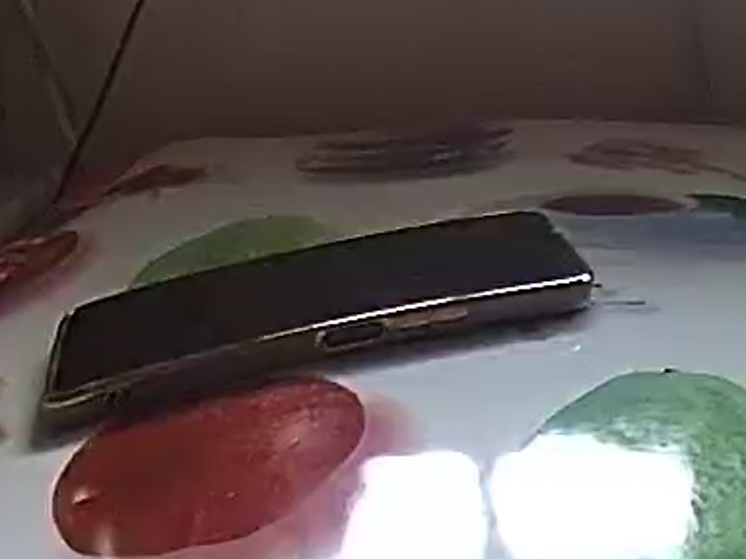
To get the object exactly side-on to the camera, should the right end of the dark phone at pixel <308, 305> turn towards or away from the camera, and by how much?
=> turn it 3 degrees towards the camera
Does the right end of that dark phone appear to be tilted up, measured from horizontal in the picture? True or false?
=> true
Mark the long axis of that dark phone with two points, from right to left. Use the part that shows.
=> <593, 255> and <31, 384>
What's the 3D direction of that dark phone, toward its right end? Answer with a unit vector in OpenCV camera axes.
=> (0.98, -0.15, 0.10)
